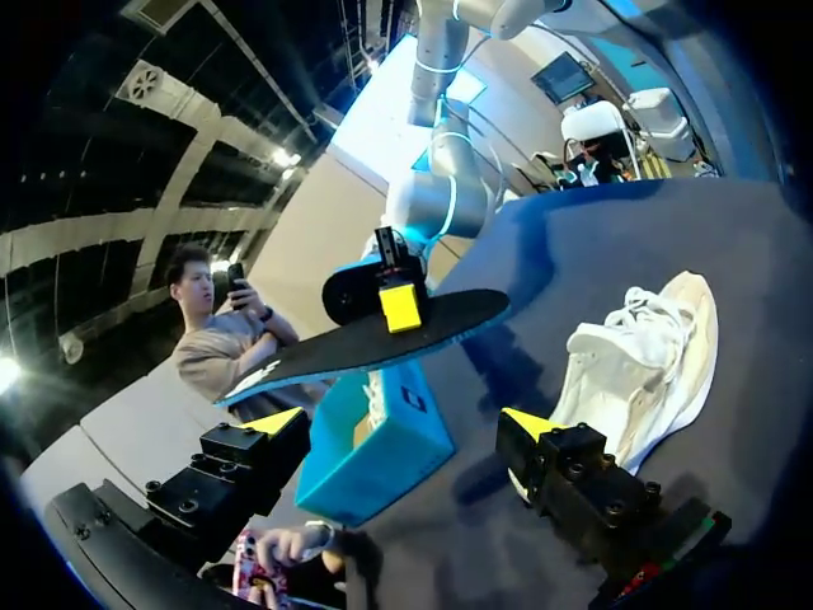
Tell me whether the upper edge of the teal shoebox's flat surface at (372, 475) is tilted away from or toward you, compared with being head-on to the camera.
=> toward
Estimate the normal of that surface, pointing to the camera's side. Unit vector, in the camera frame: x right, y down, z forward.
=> x=0.16, y=0.24, z=-0.96
